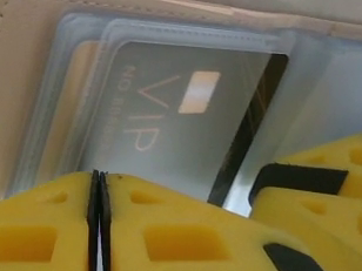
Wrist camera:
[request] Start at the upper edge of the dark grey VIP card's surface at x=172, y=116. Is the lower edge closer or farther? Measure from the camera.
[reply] farther
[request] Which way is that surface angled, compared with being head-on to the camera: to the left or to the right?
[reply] to the right
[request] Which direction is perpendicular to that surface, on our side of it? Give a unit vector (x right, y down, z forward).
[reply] x=0.60, y=0.54, z=-0.59
